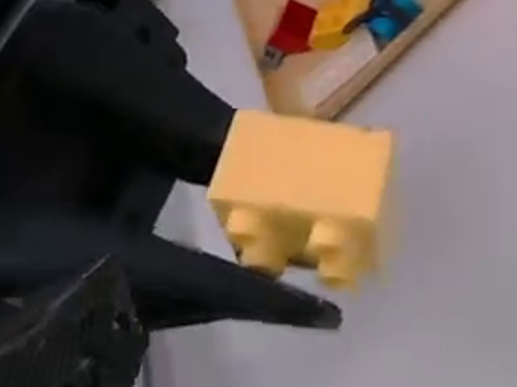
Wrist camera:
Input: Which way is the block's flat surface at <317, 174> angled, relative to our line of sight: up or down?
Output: up
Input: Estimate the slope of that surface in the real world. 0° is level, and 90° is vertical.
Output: 37°
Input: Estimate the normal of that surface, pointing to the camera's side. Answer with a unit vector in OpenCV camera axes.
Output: (-0.19, -0.41, -0.89)
